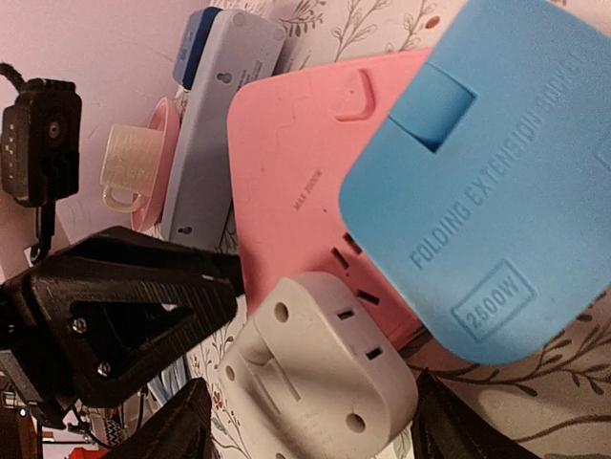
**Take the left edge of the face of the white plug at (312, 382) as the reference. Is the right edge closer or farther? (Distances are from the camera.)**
Closer.

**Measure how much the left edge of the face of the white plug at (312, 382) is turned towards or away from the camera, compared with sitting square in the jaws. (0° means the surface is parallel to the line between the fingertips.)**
Away from the camera by 42 degrees.

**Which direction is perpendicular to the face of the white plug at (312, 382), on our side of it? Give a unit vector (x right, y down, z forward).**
[-0.68, 0.00, -0.73]

